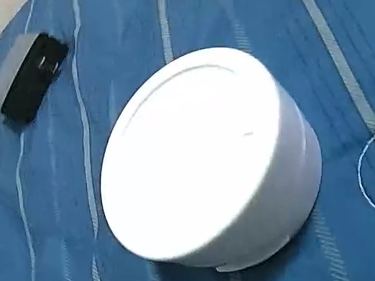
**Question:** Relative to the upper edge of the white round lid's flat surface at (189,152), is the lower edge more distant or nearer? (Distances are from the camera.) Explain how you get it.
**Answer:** Normal (right, down, forward): [-0.60, -0.35, -0.72]
Result: Nearer

